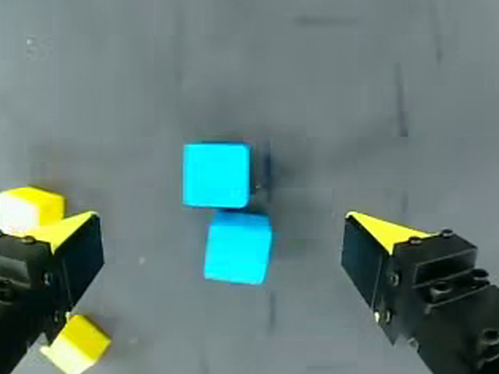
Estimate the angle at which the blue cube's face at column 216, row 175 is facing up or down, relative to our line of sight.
8° down

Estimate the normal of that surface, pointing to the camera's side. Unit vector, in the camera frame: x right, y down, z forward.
(-0.01, 0.18, -0.98)

